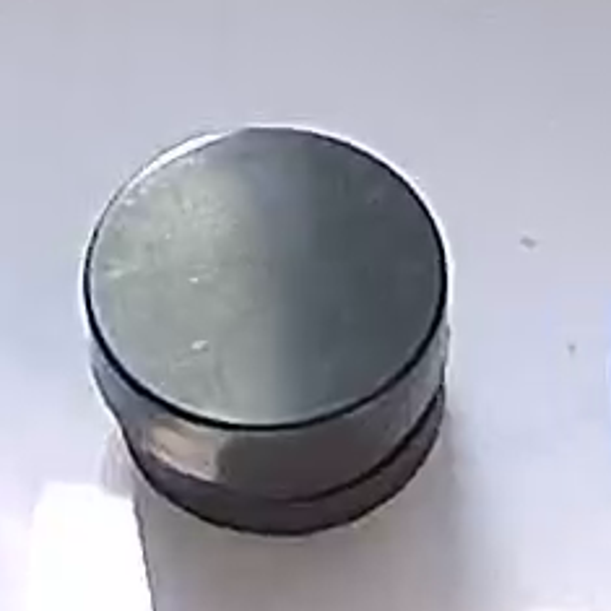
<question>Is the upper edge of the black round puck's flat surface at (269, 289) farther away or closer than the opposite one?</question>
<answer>farther away</answer>
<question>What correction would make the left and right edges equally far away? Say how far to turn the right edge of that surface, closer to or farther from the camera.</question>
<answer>turn it 5 deg farther from the camera</answer>
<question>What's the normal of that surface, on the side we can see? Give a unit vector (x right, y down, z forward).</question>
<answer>(-0.06, -0.47, -0.88)</answer>
